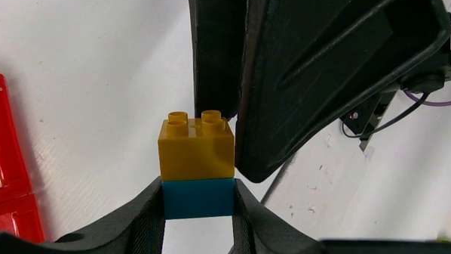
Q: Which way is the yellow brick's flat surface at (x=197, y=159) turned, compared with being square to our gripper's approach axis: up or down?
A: up
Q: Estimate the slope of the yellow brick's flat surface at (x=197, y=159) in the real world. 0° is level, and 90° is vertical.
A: 28 degrees
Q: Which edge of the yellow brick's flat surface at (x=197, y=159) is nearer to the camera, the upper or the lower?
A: the upper edge
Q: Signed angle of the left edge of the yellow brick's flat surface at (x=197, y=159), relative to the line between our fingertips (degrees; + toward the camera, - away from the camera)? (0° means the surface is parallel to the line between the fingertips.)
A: 4
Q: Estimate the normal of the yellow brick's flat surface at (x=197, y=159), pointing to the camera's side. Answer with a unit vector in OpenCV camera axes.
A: (0.11, 0.29, -0.95)
